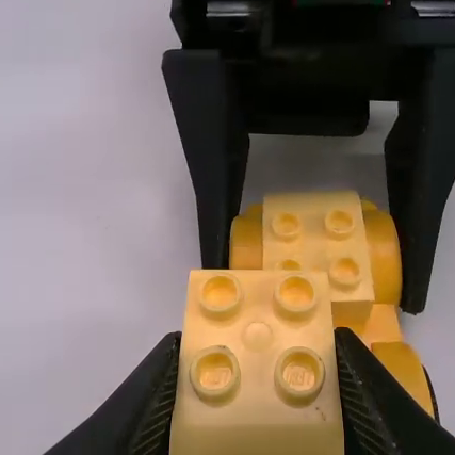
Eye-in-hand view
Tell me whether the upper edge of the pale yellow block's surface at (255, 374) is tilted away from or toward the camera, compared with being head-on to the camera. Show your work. Normal (right, down, forward): x=-0.13, y=-0.53, z=-0.84
Result: Away.
